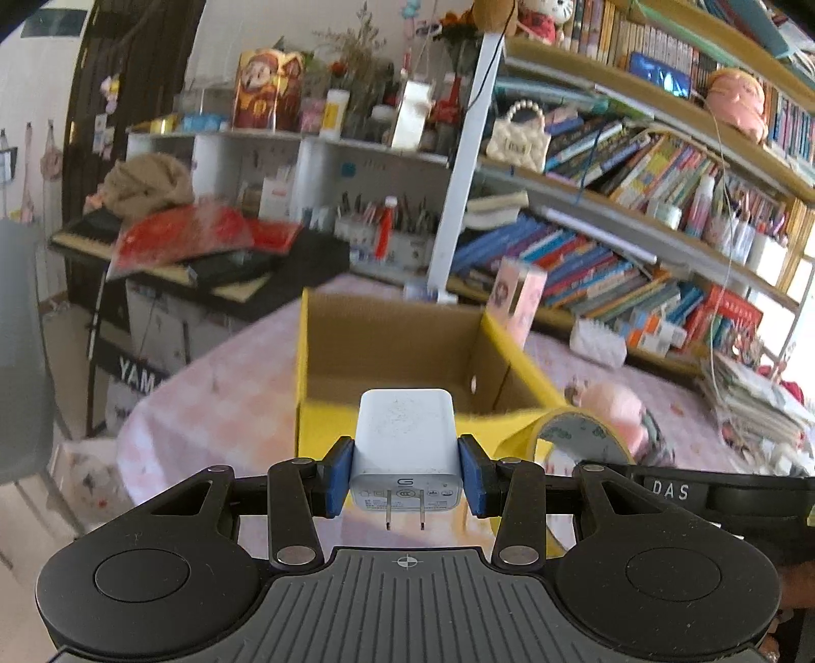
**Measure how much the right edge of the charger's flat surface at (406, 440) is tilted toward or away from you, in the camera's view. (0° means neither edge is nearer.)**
2° toward.

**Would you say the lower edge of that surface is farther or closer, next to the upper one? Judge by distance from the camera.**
Closer.

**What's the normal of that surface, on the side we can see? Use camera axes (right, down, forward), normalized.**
[-0.02, -0.80, -0.60]

